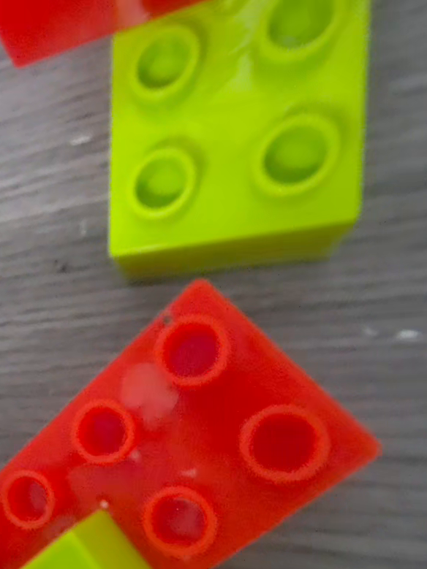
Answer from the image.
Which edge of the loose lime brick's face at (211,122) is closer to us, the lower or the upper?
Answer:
the lower edge
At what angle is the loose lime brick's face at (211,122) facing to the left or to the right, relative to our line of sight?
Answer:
5° to the left
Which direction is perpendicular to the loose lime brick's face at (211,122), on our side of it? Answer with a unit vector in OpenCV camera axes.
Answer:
[-0.04, -0.17, -0.98]
